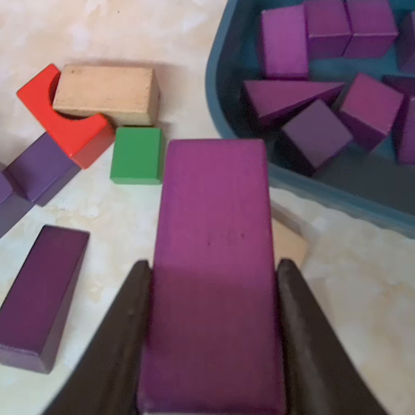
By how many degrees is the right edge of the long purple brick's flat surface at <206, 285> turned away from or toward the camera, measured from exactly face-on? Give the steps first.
Normal (right, down, forward): [-0.04, -0.40, -0.91]
Result: 2 degrees toward the camera
